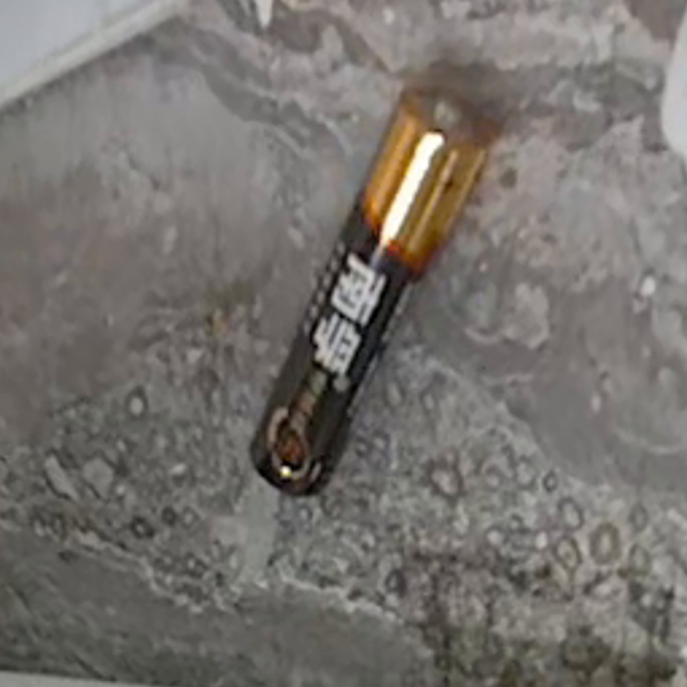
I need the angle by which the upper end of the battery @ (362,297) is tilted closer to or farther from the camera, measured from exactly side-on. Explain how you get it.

Ends: upper (458,97); lower (271,485)
Axis, lower to upper (right, down, forward): [0.43, -0.78, -0.45]
Result: closer by 26°

